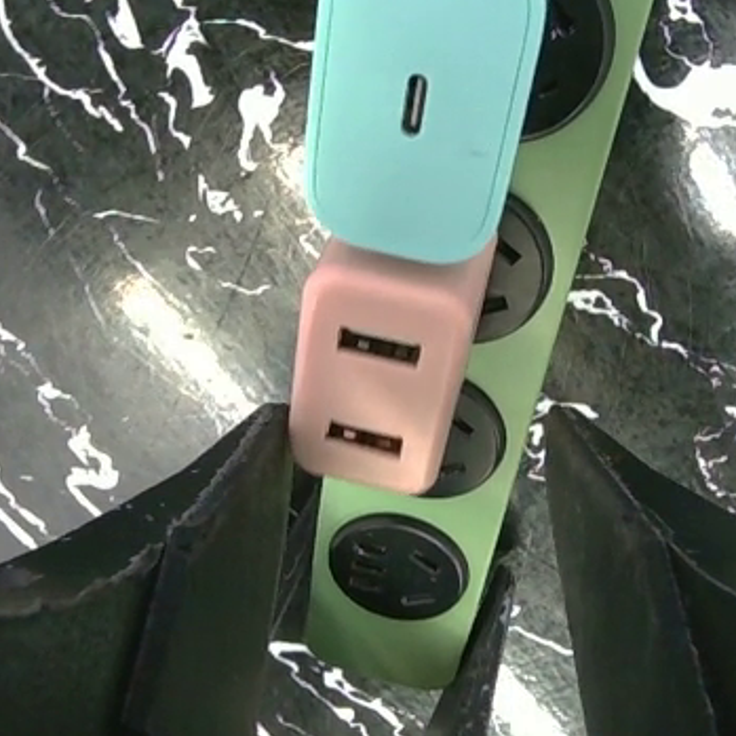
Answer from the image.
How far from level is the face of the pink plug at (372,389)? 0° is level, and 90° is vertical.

4°

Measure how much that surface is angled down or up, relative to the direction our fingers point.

up by 23°

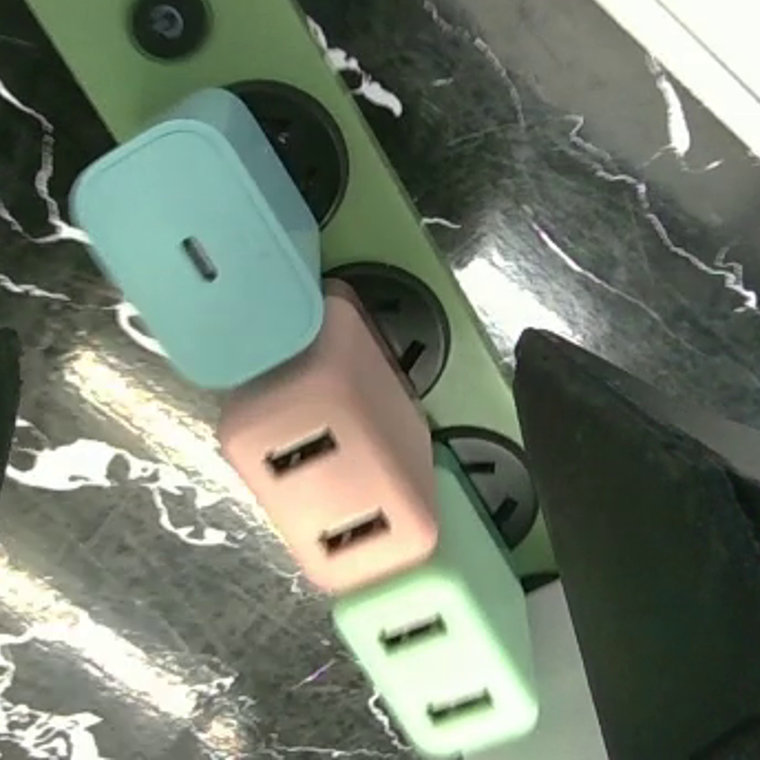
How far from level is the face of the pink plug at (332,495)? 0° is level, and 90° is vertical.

2°

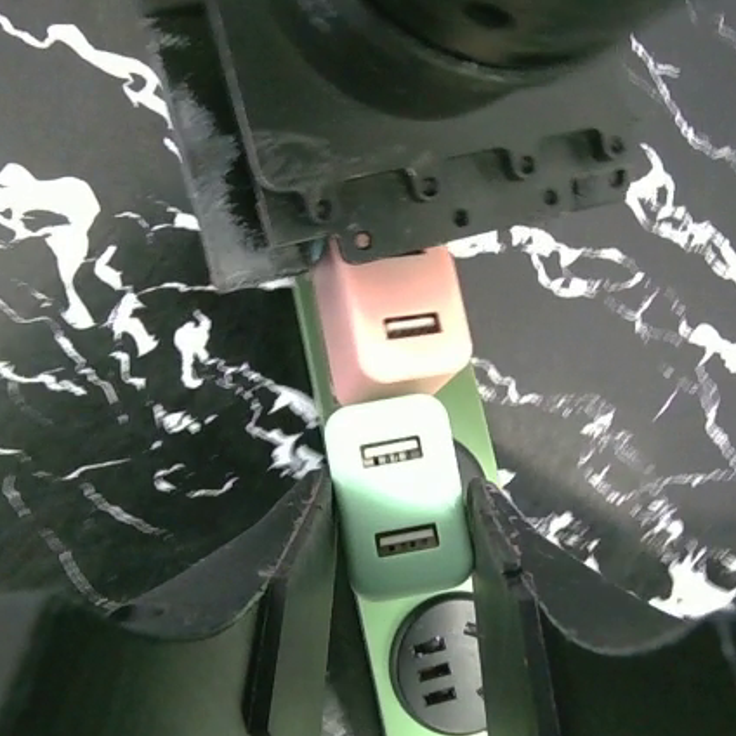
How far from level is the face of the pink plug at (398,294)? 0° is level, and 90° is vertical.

2°

